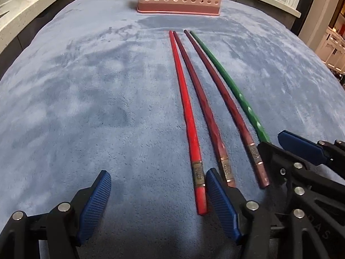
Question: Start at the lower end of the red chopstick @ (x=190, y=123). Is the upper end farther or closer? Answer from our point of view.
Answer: farther

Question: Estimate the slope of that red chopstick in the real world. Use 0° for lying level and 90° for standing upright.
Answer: 0 degrees

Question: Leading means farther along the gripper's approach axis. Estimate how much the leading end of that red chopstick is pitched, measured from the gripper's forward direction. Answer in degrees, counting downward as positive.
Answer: -42

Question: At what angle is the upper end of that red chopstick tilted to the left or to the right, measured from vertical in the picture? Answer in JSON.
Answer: {"direction": "left", "degrees": 10}

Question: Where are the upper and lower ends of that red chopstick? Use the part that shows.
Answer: (x=170, y=32) and (x=202, y=215)

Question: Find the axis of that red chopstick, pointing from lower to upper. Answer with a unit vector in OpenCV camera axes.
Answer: (-0.09, -0.85, 0.51)

